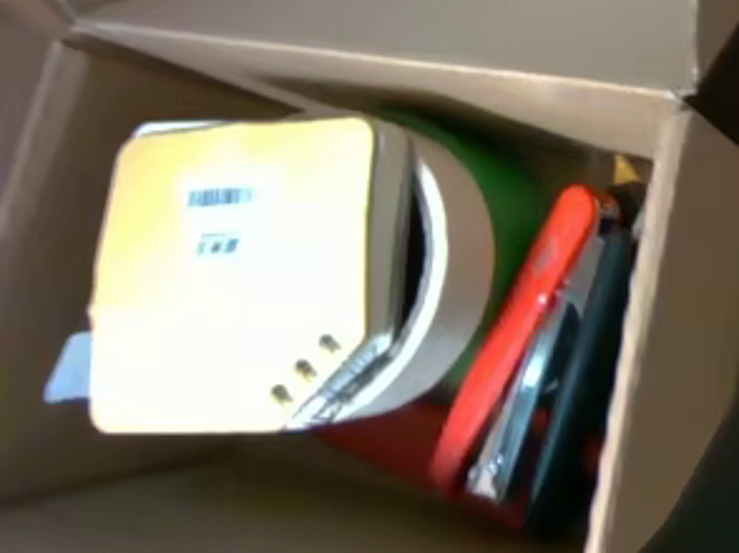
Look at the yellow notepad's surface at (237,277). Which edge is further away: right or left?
left
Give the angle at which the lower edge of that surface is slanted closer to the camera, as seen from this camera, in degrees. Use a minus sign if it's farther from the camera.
8
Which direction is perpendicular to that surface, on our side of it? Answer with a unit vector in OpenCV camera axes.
(-0.57, -0.10, -0.81)
